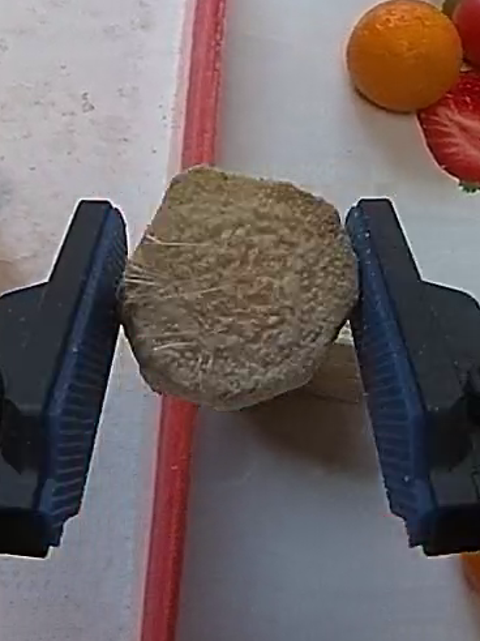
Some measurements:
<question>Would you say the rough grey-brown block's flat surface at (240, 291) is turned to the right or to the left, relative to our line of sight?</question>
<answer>Right</answer>
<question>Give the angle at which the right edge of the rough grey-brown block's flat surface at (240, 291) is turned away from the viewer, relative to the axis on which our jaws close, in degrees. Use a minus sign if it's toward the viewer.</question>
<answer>12</answer>
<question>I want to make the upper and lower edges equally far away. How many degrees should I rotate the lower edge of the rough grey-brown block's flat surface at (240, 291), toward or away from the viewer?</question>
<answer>Turn it away from the viewer by 14 degrees</answer>
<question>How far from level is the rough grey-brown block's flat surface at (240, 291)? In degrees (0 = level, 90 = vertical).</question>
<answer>7 degrees</answer>
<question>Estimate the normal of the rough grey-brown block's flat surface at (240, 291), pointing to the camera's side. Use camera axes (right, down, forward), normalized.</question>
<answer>(0.24, -0.20, -0.95)</answer>
